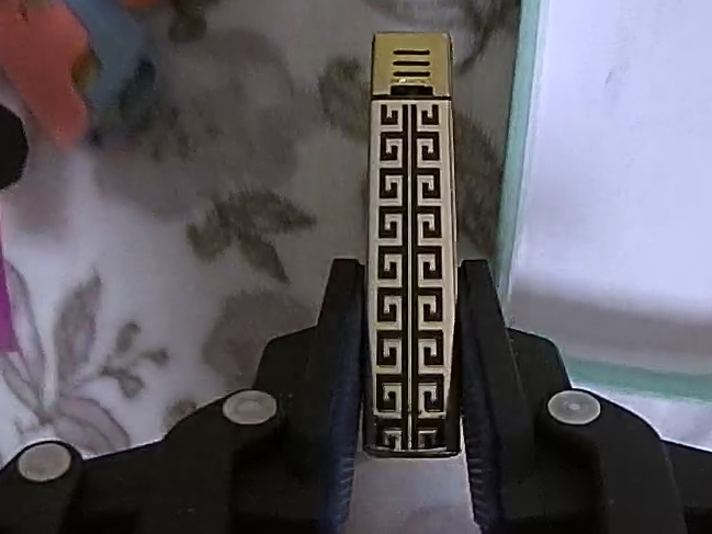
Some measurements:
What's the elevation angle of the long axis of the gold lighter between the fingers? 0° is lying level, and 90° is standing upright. 11°
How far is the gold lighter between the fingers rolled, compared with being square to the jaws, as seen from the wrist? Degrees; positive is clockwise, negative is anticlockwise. 2
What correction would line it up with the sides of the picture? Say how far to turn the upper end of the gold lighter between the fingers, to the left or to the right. turn it 1° left
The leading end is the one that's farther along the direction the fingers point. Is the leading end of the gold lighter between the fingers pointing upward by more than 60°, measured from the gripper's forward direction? no
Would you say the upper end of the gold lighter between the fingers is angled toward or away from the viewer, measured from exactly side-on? away
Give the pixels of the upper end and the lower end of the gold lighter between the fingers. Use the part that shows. (417, 32) and (408, 458)
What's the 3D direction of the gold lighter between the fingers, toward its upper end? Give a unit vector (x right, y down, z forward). x=0.05, y=-0.97, z=0.23
